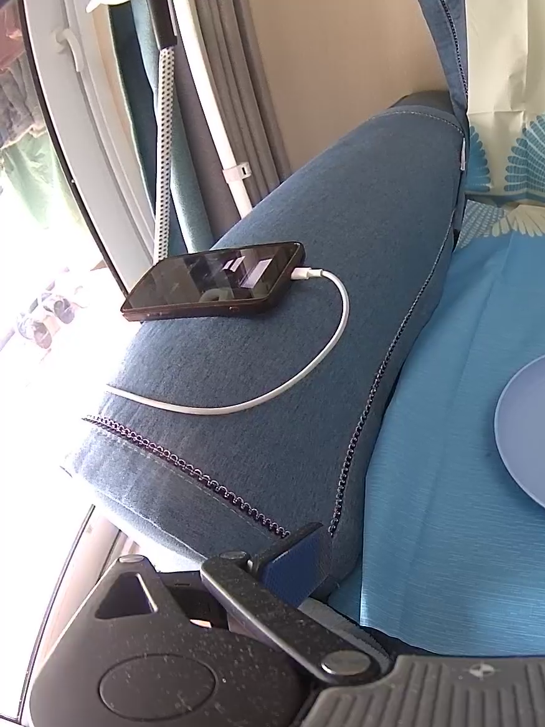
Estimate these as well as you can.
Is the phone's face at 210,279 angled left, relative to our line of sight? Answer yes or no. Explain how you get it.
Normal (right, down, forward): (-0.34, -0.67, -0.66)
Result: Yes.
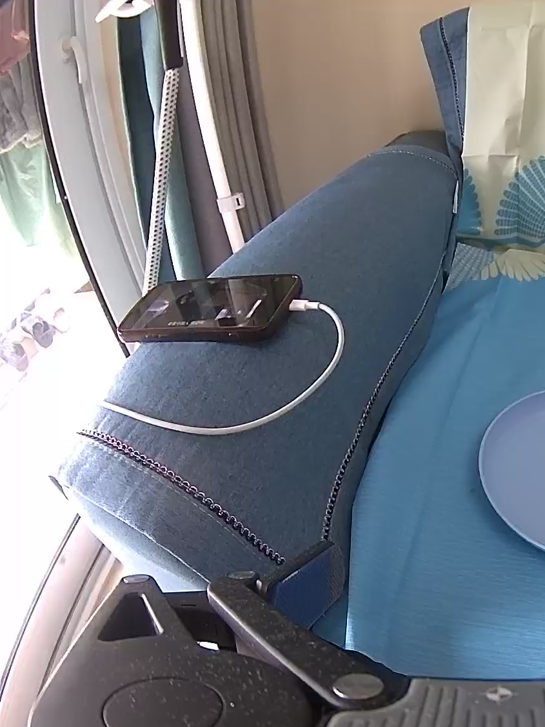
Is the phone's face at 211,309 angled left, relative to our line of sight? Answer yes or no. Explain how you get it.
Normal (right, down, forward): (-0.26, -0.75, -0.61)
Result: Yes.
